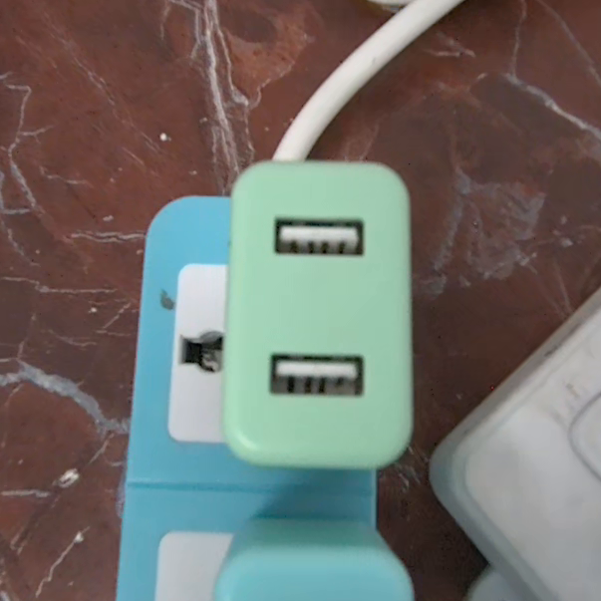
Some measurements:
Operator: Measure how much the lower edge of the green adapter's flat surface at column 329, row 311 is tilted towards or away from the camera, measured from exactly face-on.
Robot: 10° towards.
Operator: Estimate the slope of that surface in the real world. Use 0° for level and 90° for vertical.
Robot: 2°.
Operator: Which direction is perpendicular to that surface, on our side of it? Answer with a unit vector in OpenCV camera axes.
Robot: x=-0.02, y=-0.18, z=-0.98
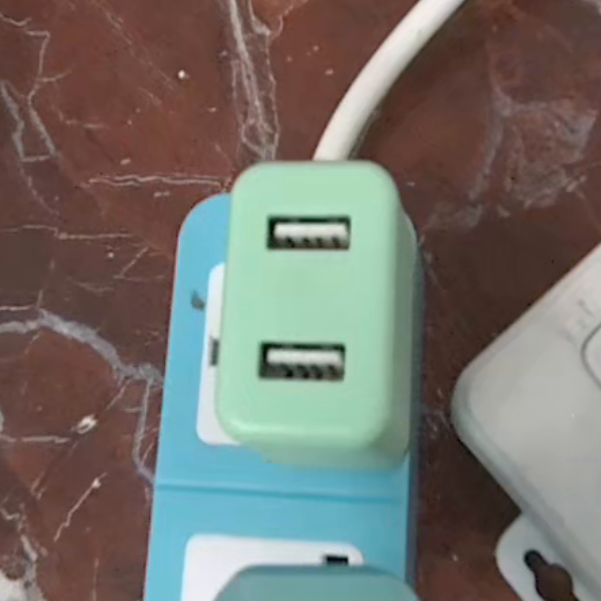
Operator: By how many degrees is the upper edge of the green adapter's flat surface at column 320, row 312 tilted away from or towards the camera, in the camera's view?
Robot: 12° away.
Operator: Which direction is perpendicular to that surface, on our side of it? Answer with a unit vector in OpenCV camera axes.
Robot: x=-0.18, y=-0.22, z=-0.96
